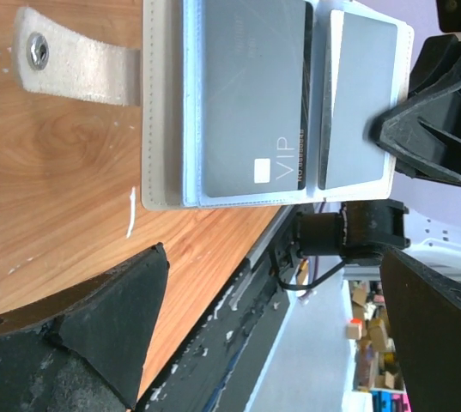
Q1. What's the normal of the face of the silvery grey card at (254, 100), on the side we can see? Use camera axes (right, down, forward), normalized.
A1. [0.56, 0.16, -0.82]

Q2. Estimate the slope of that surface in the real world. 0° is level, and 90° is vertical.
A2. 31 degrees.

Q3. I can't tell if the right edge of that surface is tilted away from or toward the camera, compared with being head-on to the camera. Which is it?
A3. Away from the camera.

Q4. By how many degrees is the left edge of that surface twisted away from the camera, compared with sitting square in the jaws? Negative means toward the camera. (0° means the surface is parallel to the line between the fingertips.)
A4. -40

